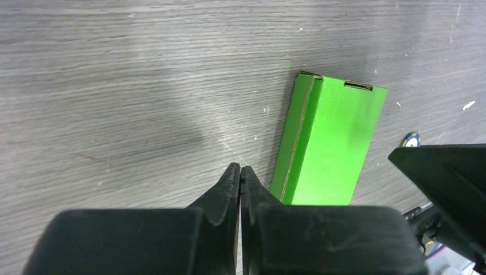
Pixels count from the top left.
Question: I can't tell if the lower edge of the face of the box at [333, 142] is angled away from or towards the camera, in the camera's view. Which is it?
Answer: Away from the camera.

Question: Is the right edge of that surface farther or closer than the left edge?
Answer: Farther.

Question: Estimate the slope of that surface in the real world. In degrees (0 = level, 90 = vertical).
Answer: 1°.

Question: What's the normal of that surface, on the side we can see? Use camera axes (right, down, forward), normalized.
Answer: (0.46, 0.32, -0.83)

